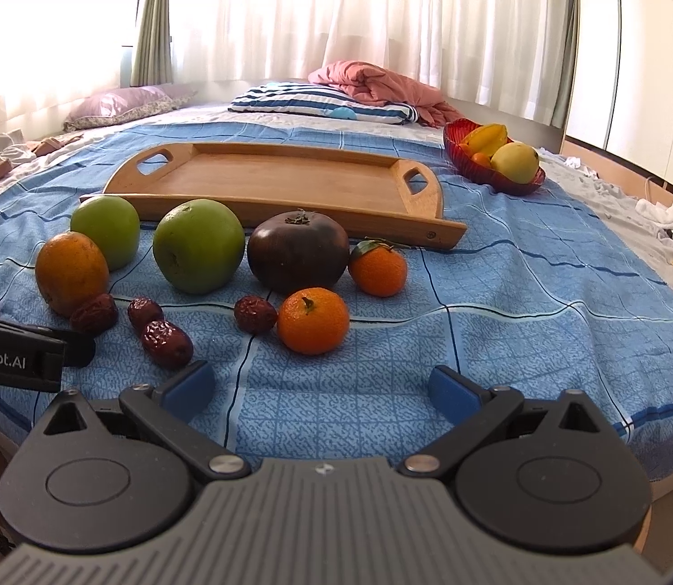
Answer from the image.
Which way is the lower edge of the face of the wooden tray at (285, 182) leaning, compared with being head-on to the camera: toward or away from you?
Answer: toward
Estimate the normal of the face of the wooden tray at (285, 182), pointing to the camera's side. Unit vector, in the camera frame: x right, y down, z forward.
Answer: x=0.10, y=-0.80, z=-0.59
